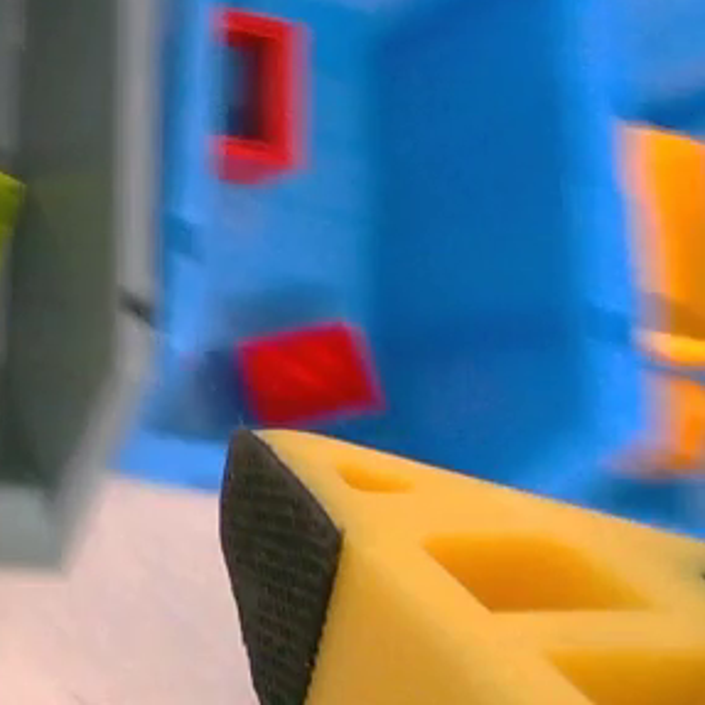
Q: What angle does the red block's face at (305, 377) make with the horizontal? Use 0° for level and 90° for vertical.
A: 3°
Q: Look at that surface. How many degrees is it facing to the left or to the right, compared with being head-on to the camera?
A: 29° to the right
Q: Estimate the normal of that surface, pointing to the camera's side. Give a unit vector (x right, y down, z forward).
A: (0.52, -0.09, -0.85)
